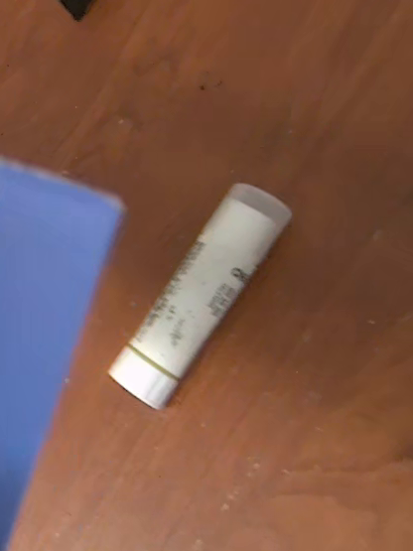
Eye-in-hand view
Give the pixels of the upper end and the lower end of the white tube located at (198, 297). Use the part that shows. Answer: (266, 192) and (134, 395)
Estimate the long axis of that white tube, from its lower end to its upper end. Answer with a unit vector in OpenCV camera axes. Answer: [0.53, -0.84, 0.10]
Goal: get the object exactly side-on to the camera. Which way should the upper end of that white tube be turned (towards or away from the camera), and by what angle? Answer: turn it towards the camera by 4 degrees
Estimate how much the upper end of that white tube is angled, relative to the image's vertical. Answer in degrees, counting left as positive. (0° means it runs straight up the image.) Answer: -33
